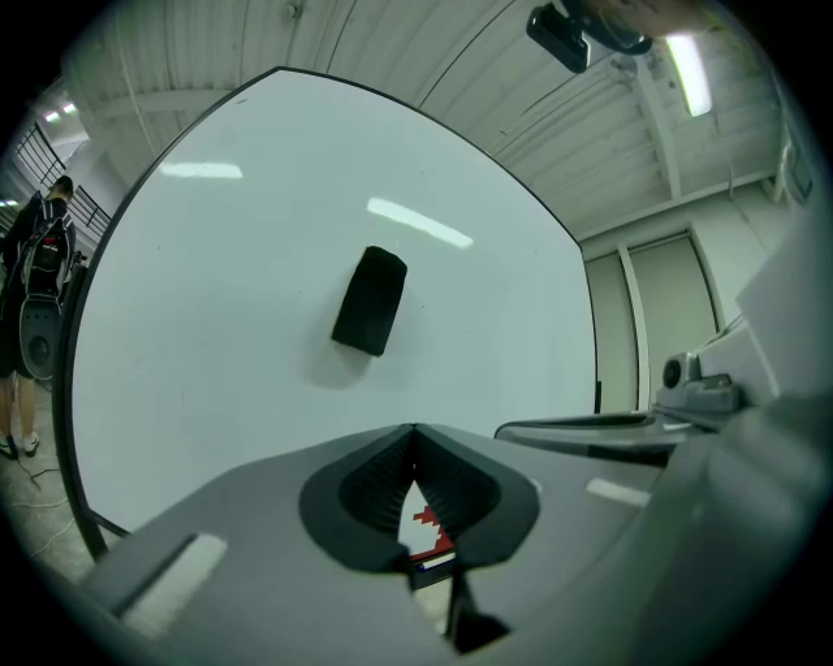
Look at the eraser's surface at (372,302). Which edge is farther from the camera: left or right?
Right.
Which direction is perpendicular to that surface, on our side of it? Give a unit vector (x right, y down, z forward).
[0.41, 0.00, -0.91]
